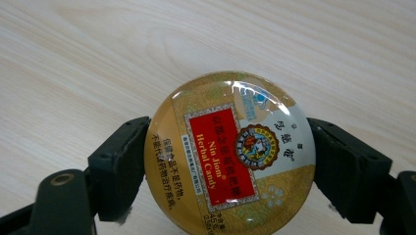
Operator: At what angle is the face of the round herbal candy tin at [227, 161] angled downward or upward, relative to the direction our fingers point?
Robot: 22 deg upward
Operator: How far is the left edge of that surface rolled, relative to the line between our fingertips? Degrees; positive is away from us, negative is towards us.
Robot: 2
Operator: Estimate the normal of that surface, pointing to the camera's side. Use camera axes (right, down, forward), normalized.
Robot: x=-0.02, y=-0.07, z=-1.00
